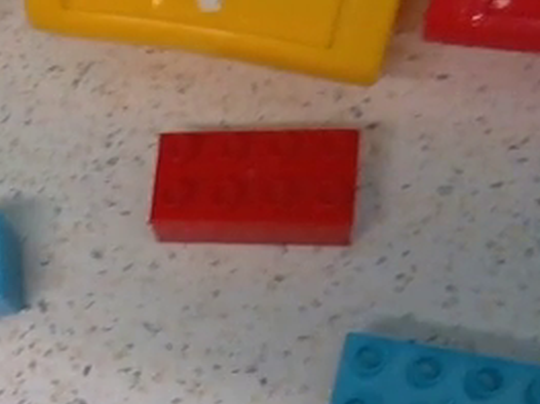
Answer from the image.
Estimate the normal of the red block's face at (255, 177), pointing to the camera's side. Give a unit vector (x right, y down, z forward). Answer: (-0.05, -0.38, -0.92)
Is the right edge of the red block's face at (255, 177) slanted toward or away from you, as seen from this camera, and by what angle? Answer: 4 deg toward me.
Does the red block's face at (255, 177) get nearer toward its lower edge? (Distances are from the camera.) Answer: Yes.
